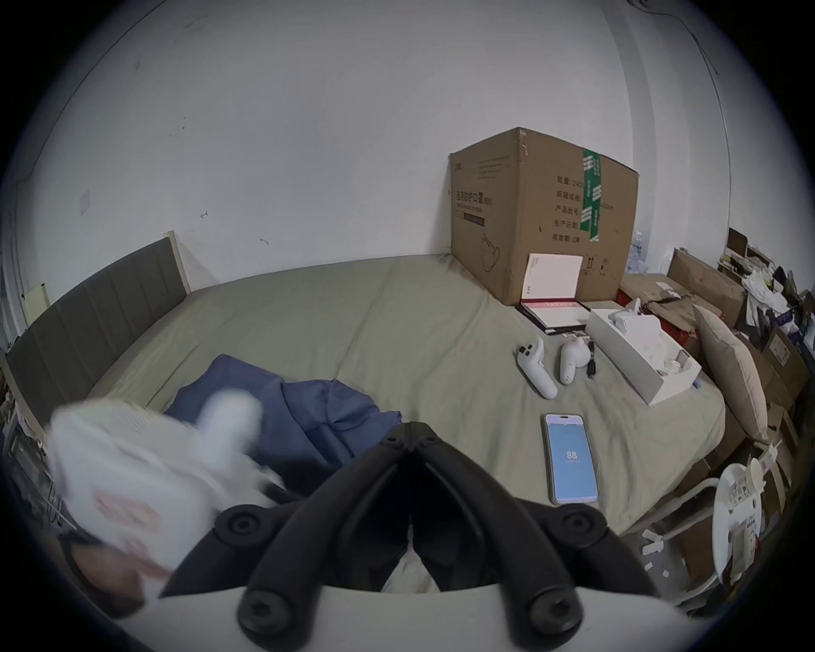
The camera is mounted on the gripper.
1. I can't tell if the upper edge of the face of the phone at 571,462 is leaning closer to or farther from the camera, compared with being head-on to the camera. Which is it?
farther
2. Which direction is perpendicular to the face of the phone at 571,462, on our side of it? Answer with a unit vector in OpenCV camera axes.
(-0.05, -0.85, -0.52)
